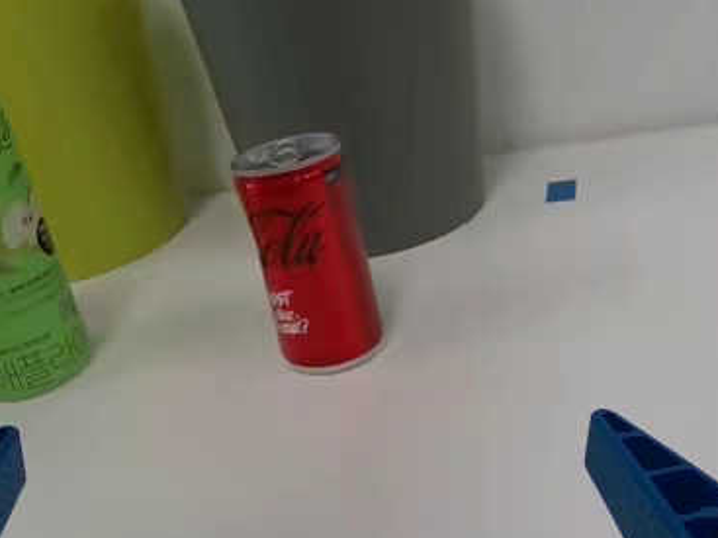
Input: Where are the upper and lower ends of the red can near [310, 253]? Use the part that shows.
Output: [280, 139] and [341, 369]
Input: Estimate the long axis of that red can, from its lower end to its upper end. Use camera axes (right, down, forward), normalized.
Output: x=-0.21, y=-0.88, z=-0.43
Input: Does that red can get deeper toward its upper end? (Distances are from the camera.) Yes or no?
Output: no
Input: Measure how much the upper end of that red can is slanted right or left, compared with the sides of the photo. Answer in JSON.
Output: {"direction": "left", "degrees": 15}
